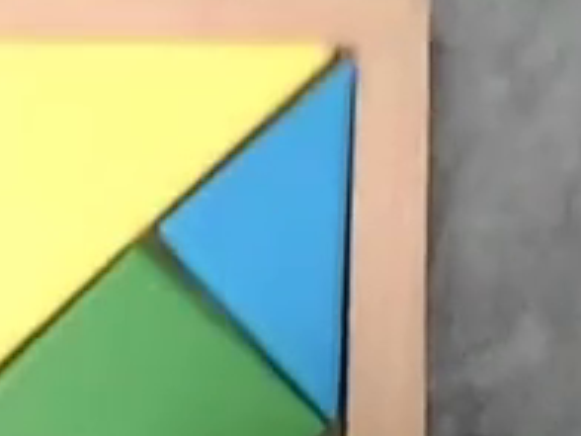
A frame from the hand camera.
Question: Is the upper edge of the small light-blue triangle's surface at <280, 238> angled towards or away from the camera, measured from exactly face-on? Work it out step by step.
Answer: Normal (right, down, forward): [0.02, -0.21, -0.98]
Result: Away from the camera.

